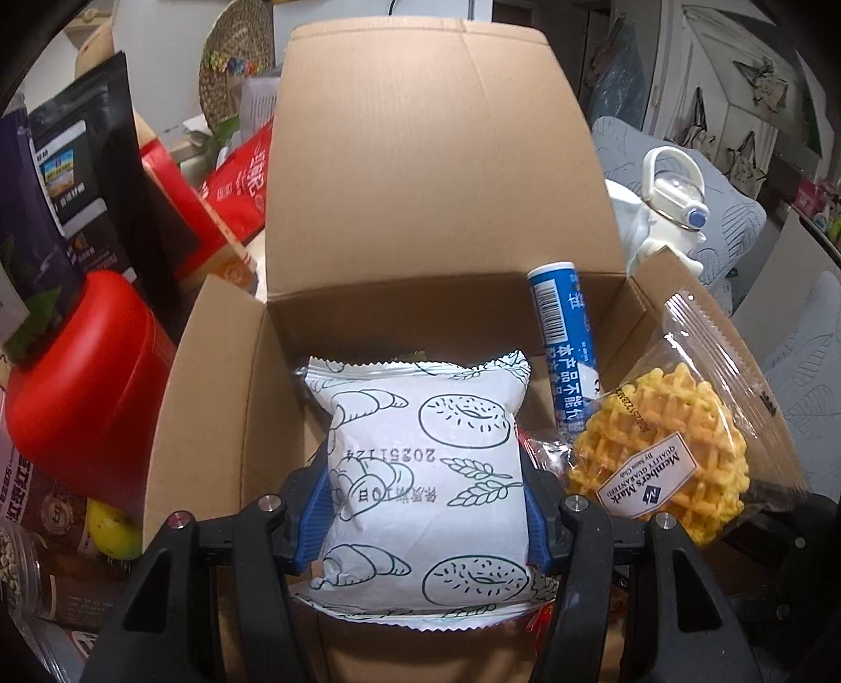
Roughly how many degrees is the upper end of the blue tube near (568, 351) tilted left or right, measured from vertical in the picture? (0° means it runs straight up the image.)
8° left

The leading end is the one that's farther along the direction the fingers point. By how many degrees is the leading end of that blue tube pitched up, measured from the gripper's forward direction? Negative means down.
71

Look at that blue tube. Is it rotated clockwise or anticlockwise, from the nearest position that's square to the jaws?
anticlockwise

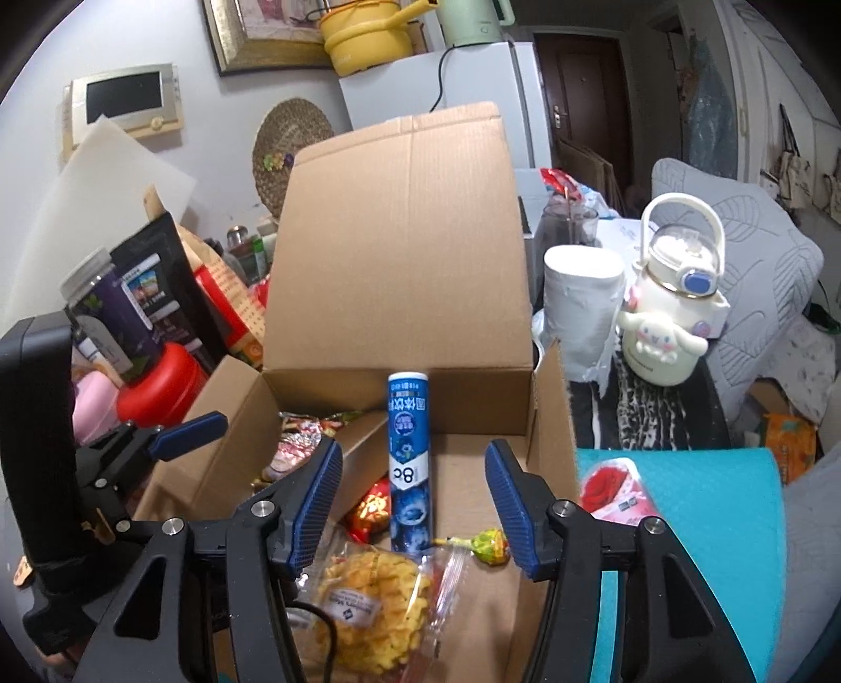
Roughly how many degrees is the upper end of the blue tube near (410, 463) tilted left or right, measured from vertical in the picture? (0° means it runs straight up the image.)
2° left

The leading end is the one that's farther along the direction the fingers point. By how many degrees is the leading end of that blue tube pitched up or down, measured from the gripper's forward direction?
57° up

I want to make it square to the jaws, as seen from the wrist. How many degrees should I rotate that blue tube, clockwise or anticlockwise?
turn it 3° clockwise

